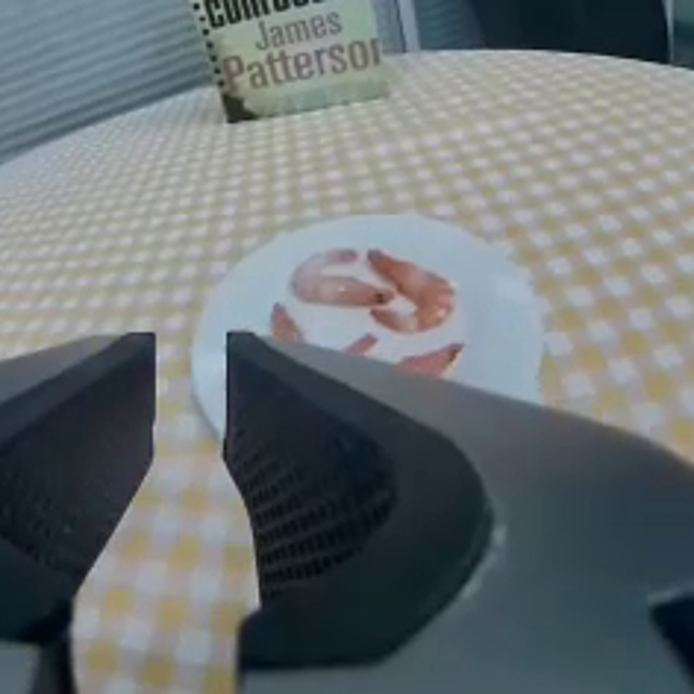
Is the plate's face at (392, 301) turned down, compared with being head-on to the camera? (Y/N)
N
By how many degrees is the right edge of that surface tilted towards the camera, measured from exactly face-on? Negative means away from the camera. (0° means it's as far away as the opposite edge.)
4
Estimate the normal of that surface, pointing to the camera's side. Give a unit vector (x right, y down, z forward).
x=-0.11, y=-0.58, z=-0.81
